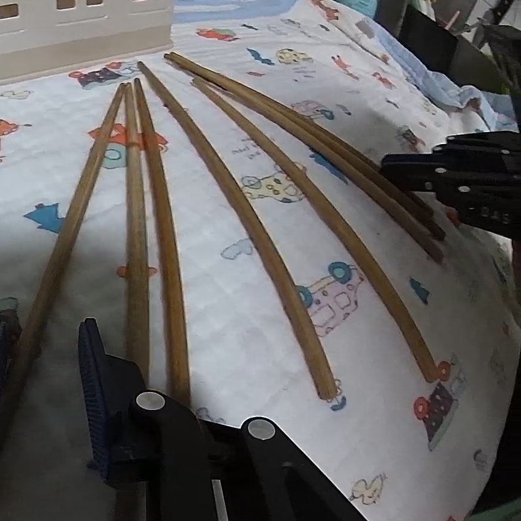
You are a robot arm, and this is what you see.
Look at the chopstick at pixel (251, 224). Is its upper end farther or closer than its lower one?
Farther
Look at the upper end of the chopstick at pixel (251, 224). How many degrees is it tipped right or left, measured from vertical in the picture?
29 deg left
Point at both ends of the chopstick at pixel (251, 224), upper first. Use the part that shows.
(141, 63) and (330, 399)
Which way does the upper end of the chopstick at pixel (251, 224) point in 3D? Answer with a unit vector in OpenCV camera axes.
(-0.45, -0.82, 0.36)
